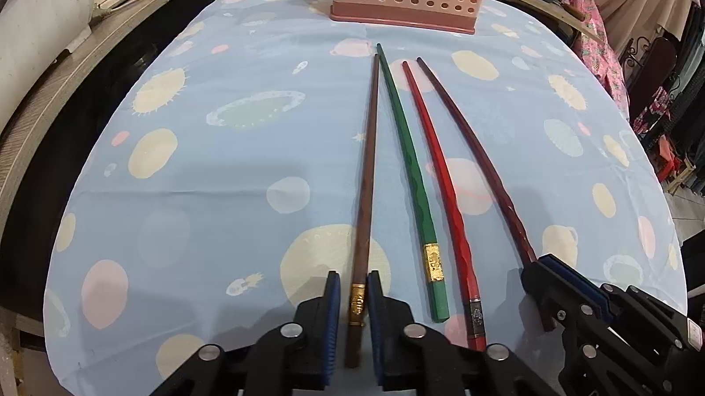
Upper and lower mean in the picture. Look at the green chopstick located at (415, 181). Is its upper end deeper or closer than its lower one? Deeper.
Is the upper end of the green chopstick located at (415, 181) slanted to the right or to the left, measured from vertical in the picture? Left.
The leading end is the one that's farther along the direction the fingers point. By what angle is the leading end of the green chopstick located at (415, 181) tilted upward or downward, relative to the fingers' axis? 47 deg up.
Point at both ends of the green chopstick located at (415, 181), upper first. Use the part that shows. (377, 44) and (440, 322)
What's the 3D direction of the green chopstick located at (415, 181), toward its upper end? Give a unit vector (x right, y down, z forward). x=-0.07, y=-0.86, z=0.50
